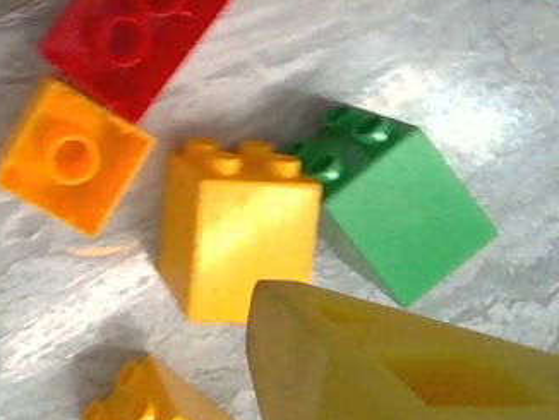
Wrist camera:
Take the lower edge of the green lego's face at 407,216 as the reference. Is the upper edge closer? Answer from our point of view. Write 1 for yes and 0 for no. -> 1
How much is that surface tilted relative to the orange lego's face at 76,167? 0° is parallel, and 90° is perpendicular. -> 3°
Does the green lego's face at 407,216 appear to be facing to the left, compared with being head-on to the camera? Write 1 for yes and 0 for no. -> 0
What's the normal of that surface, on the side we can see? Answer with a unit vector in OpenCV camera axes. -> (0.39, 0.31, -0.86)
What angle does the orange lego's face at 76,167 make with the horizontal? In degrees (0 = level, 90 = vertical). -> 2°
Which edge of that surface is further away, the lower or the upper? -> the lower edge
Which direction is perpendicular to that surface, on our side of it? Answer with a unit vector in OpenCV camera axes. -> (0.40, 0.27, -0.88)
